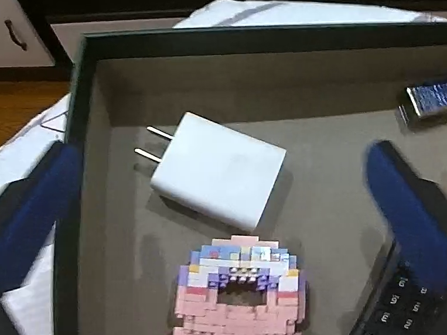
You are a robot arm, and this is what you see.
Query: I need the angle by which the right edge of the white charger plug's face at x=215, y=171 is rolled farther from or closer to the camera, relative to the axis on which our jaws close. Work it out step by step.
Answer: Normal (right, down, forward): x=0.00, y=-0.21, z=-0.98
Line between the fingertips: x=1.00, y=0.00, z=0.03
Result: 2° closer to the camera
